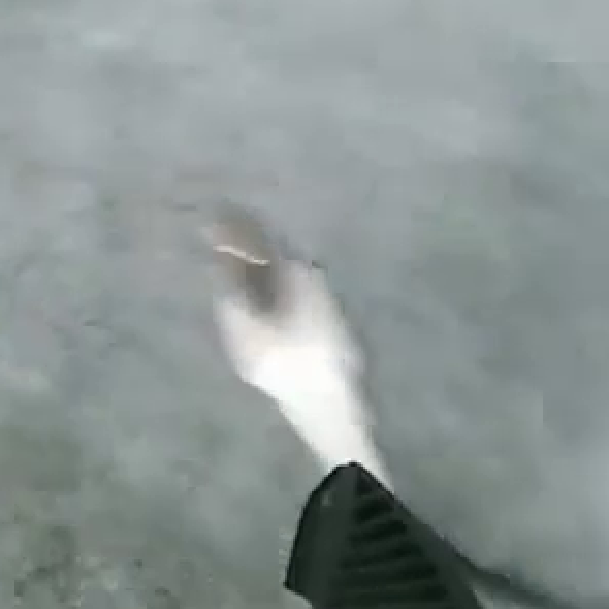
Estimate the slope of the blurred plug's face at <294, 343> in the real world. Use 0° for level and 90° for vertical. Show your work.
Normal (right, down, forward): x=0.23, y=0.44, z=-0.86
Up: x=0.24, y=0.45, z=-0.86
Result: 0°
